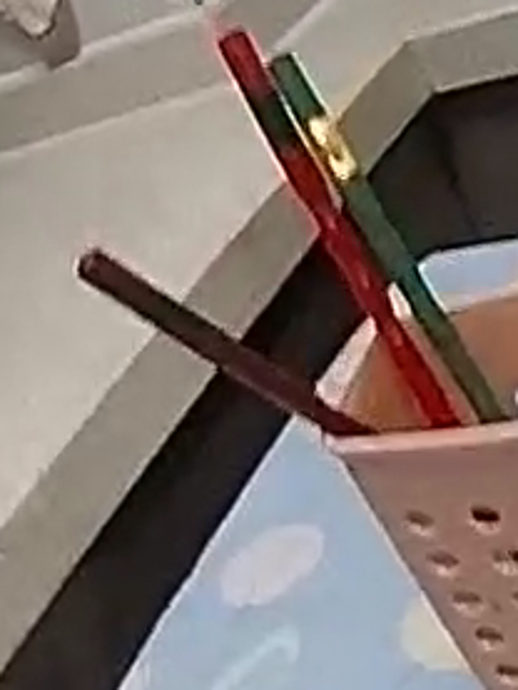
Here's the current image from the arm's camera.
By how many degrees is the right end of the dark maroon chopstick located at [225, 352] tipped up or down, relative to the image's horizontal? Down by 33 degrees.
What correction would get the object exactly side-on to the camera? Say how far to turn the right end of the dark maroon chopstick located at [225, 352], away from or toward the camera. Turn it toward the camera by 22 degrees.
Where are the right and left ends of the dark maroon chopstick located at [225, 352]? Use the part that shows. [371, 444] and [81, 257]
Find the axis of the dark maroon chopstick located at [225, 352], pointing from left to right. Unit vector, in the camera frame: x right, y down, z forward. [0.78, 0.50, 0.38]
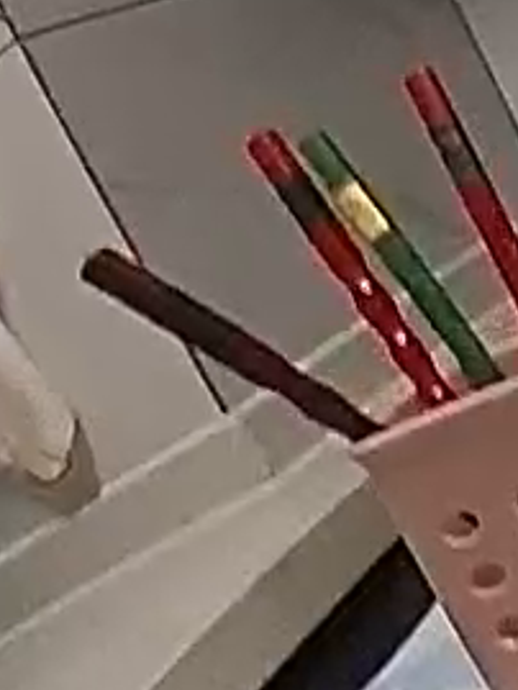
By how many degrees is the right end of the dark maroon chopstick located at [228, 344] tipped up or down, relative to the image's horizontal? Down by 32 degrees.
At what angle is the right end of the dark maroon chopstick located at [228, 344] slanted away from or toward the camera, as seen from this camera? Away by 7 degrees.
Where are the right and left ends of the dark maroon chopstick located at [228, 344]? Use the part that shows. [370, 435] and [85, 258]
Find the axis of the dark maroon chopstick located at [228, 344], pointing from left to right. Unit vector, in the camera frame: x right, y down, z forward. [0.81, 0.57, 0.14]
